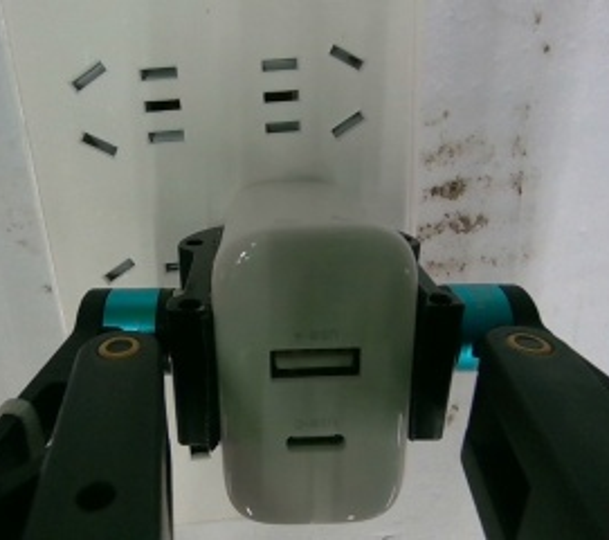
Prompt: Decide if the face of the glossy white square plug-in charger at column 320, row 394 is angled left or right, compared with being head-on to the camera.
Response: right

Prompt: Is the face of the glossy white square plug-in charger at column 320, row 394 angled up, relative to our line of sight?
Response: no

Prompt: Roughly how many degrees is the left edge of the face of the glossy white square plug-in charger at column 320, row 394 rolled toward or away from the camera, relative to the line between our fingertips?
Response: 1 deg toward

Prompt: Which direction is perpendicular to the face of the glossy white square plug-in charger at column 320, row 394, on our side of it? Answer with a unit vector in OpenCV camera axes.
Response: x=0.14, y=0.28, z=-0.95

